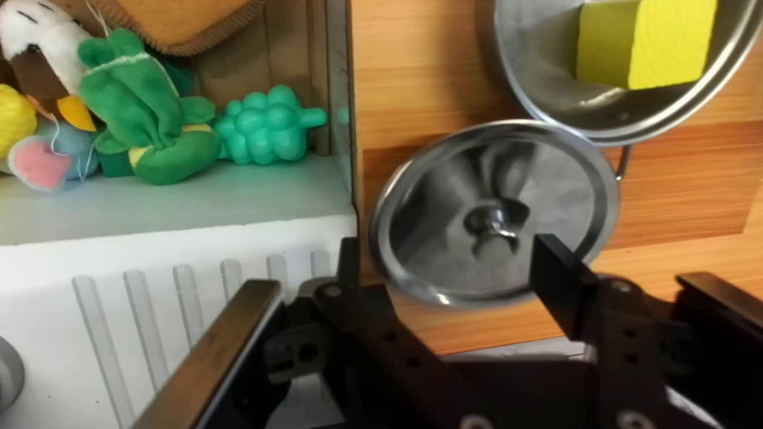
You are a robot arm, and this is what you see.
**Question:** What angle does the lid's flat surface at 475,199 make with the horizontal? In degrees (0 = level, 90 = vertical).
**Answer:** 5 deg.

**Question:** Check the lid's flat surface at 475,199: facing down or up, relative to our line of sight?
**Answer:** Down.

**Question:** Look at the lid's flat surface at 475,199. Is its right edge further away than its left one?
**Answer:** Yes.

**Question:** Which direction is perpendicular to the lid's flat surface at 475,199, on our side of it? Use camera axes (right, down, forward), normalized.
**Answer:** [0.11, 0.40, -0.91]

